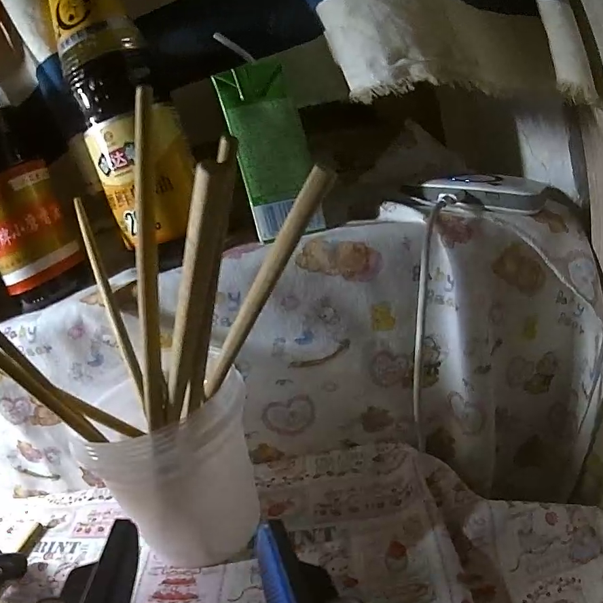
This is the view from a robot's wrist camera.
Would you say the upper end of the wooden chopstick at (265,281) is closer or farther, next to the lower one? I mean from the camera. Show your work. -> Ends: upper (325,168); lower (205,396)
Axis, lower to upper (right, down, forward): (0.45, -0.72, -0.53)
Result: Closer
